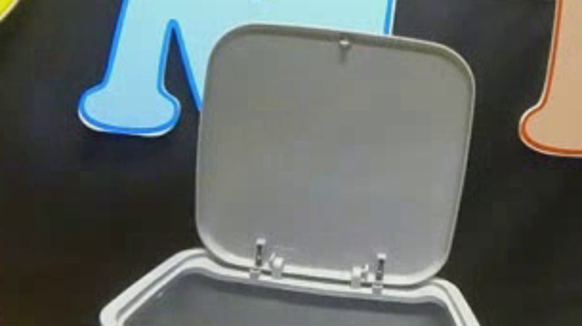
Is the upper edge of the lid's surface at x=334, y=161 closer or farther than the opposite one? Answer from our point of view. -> closer
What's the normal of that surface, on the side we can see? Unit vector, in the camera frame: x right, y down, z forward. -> (-0.11, 0.22, -0.97)
